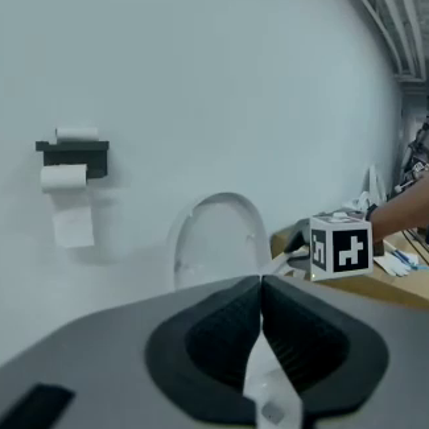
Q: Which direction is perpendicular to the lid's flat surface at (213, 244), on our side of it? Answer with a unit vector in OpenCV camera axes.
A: (0.59, 0.13, -0.80)
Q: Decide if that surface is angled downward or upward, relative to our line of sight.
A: down
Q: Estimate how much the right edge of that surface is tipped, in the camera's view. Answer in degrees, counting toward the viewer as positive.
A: -37
